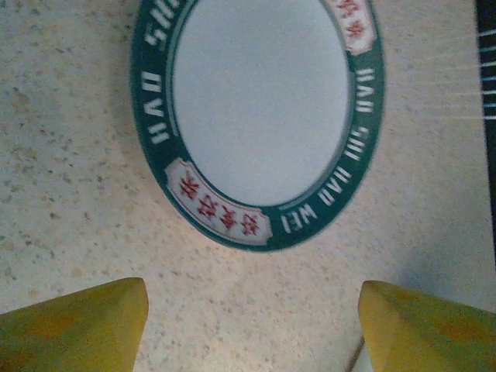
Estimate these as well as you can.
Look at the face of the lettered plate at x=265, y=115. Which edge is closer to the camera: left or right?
Left.
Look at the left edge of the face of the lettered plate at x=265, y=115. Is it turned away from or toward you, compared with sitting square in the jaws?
Toward.
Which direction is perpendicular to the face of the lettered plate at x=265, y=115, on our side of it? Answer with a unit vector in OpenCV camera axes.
[0.58, 0.18, -0.79]
